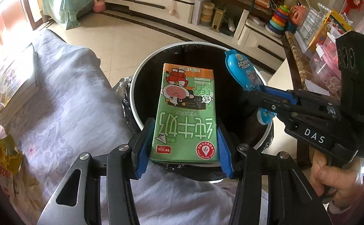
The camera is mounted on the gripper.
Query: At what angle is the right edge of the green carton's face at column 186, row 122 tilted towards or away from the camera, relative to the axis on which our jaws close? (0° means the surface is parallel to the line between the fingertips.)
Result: 6 deg away
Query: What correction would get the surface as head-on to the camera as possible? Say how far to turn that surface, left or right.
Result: turn it 9 deg left
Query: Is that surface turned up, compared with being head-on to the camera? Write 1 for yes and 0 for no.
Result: 1
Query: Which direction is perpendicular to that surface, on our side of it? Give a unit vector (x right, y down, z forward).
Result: [0.11, -0.42, -0.90]
